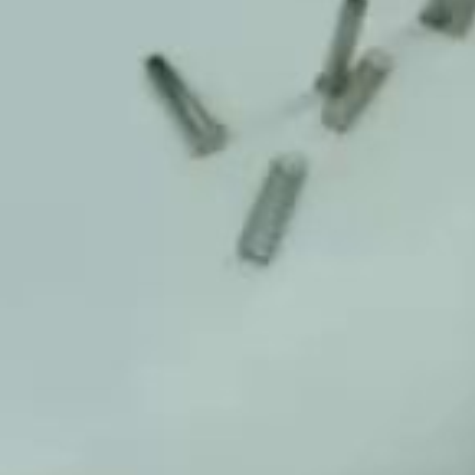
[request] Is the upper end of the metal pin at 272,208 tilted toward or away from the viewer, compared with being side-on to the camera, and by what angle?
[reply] 32 degrees away from the viewer.
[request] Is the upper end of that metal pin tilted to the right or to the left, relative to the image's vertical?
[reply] To the right.
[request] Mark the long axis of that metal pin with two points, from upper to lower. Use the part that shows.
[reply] 293,154 and 251,262
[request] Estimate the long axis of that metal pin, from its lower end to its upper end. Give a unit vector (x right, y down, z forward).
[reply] (0.33, -0.81, 0.48)
